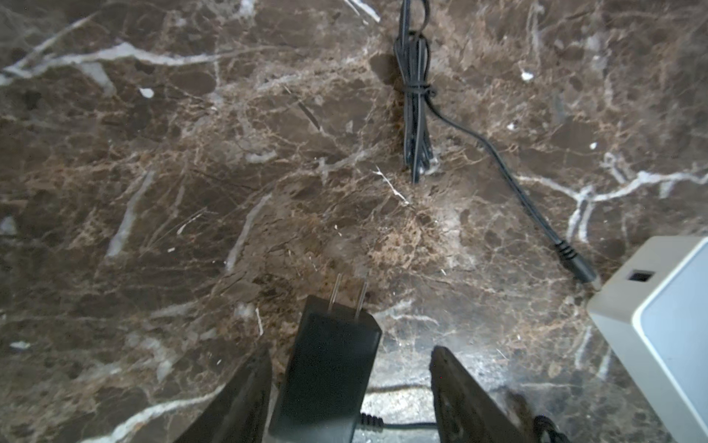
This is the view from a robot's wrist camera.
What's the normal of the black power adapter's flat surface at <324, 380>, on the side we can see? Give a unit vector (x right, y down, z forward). x=0.13, y=0.02, z=-0.99
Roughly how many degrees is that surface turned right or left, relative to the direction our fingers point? right by 7 deg
